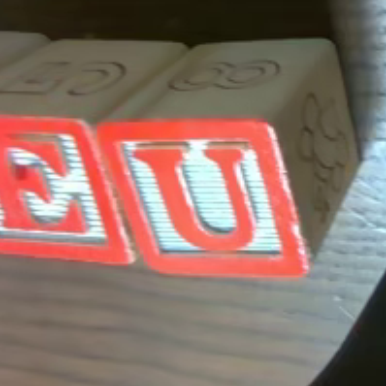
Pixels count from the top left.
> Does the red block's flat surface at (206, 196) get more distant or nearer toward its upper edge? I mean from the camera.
nearer
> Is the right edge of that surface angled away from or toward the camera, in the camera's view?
toward
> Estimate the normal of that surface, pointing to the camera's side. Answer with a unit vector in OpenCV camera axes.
x=-0.45, y=0.55, z=-0.70
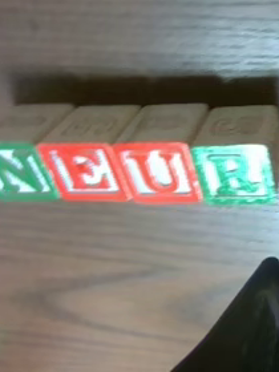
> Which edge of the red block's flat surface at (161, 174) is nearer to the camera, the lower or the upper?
upper
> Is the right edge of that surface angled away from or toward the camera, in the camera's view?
toward
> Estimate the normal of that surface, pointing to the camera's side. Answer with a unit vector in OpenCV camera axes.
x=-0.38, y=0.61, z=-0.70
